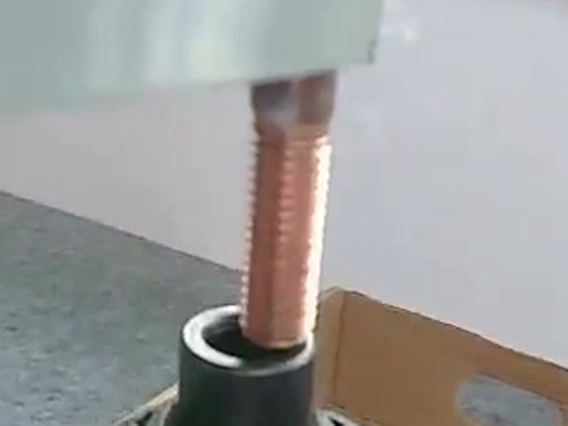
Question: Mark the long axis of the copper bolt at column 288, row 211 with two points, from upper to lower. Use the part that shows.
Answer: column 301, row 70 and column 276, row 348

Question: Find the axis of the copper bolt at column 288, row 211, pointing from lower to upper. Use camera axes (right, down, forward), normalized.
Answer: (0.08, -0.89, -0.44)

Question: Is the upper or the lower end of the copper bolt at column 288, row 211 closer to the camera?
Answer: Upper

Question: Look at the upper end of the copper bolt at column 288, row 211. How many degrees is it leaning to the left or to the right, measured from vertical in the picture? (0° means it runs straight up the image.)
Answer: Right by 5 deg

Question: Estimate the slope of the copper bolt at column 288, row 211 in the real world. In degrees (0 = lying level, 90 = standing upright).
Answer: 83 deg

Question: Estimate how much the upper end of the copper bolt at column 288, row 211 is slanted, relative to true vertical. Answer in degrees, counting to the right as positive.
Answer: -2

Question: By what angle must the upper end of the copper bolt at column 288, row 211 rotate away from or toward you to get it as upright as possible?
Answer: Turn it away from me by 7 deg

